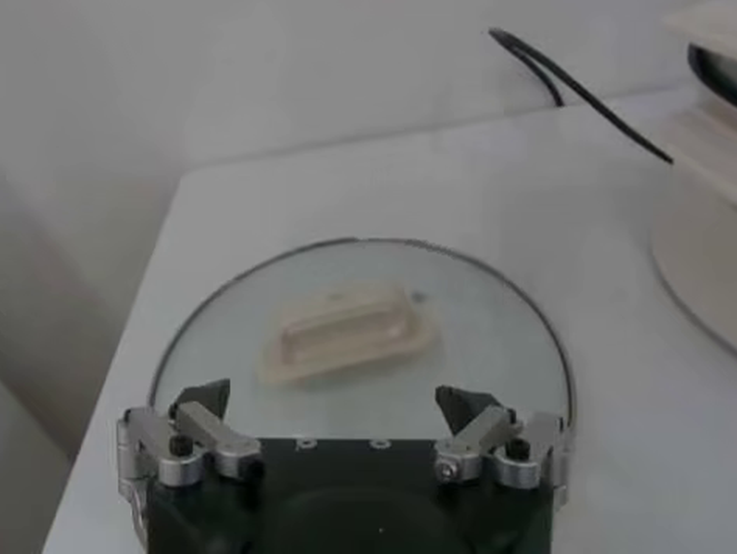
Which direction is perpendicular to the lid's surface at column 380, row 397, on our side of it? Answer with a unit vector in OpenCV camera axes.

[-0.08, -0.74, -0.67]

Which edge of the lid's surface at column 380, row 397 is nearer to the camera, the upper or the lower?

lower

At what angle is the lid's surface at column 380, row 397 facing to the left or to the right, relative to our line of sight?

4 degrees left

